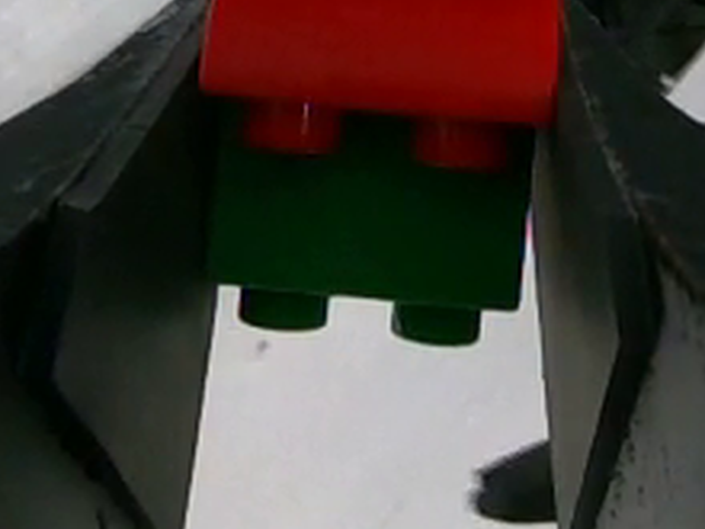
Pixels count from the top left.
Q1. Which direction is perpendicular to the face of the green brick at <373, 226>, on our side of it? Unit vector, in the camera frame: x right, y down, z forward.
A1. x=-0.06, y=0.24, z=-0.97

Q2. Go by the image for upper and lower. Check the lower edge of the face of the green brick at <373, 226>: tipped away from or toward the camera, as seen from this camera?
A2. Away.

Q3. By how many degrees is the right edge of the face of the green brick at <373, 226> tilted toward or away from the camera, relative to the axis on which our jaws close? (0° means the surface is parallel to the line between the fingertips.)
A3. 0°.

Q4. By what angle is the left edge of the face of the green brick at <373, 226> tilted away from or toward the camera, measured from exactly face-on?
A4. 2° away.

